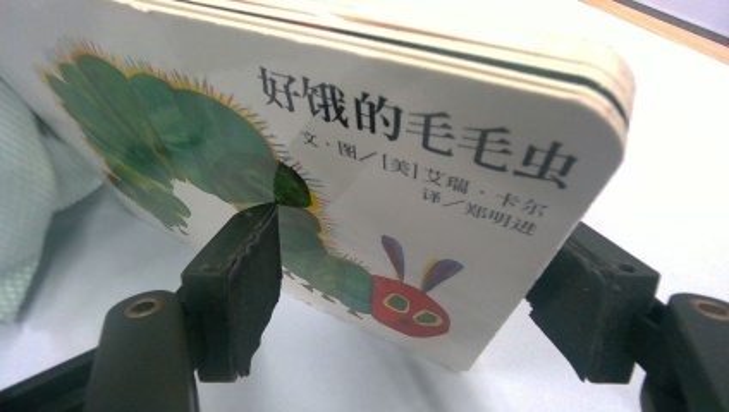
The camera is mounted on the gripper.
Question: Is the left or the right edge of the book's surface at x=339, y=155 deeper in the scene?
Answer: left

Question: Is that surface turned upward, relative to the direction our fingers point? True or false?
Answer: false

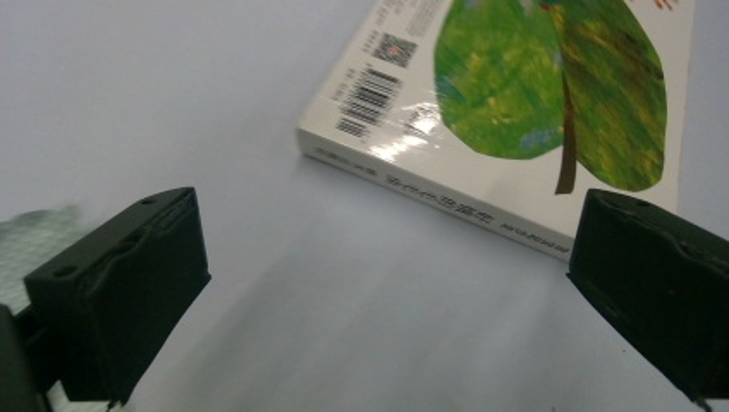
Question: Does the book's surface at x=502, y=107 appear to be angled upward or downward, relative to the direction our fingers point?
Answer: up

